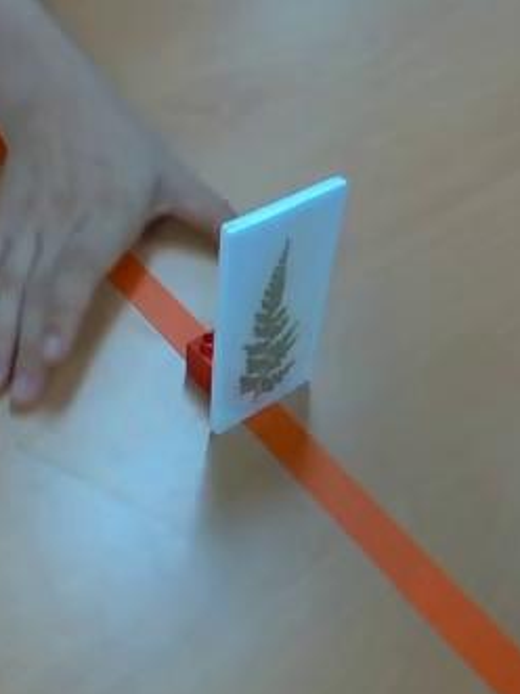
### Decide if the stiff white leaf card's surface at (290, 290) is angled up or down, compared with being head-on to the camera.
Down

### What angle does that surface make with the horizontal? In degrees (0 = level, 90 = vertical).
84 degrees

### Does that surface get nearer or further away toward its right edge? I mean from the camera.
Further away

